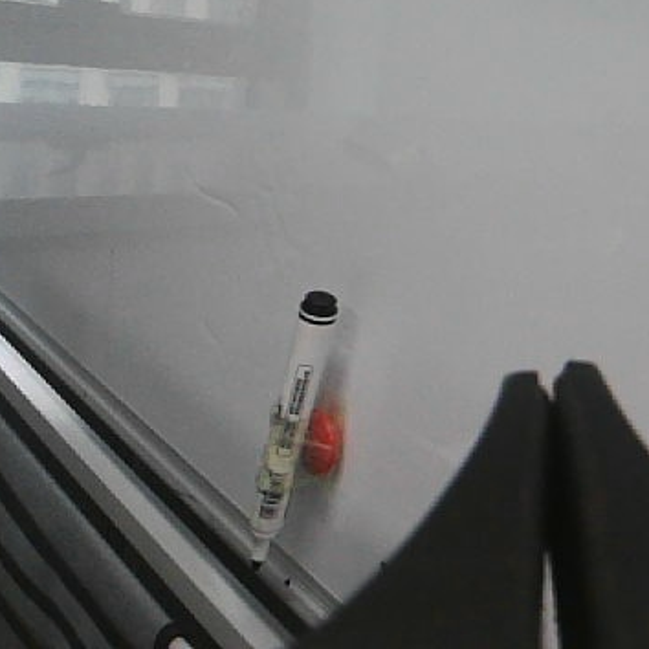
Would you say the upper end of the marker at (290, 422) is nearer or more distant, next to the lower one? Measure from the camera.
Nearer.
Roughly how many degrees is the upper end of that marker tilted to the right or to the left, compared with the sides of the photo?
14° to the right.
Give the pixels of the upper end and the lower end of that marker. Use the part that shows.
(323, 291) and (253, 567)
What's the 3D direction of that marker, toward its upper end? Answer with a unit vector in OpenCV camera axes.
x=0.19, y=-0.83, z=-0.52
